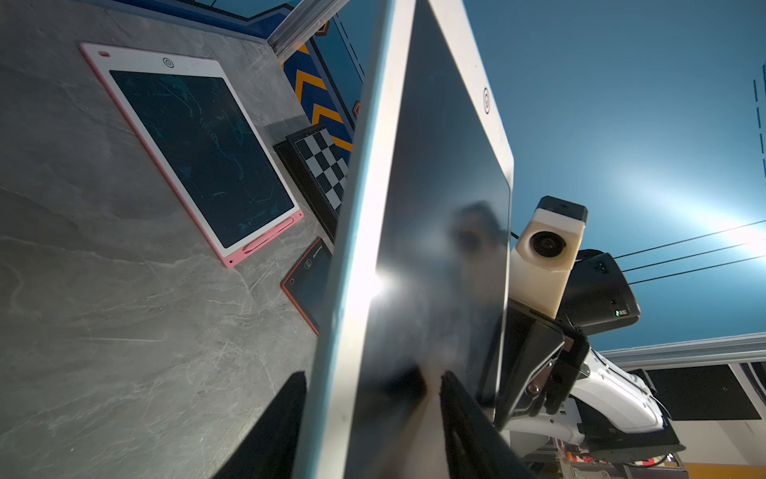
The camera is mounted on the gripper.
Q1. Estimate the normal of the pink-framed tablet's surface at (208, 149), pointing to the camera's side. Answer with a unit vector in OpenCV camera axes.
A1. [0.84, -0.31, -0.44]

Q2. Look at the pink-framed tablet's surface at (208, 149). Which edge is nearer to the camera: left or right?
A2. the left edge

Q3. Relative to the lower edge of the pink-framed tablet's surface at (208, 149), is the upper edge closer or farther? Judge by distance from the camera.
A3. farther

